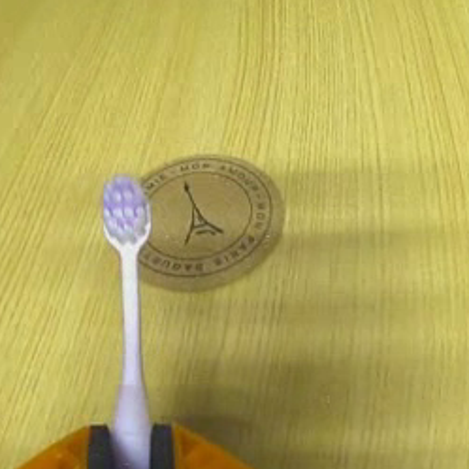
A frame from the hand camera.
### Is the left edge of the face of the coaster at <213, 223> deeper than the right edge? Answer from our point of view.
yes

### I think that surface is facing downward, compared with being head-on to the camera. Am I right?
no

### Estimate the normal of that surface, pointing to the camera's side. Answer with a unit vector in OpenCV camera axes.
x=-0.12, y=-0.55, z=-0.83

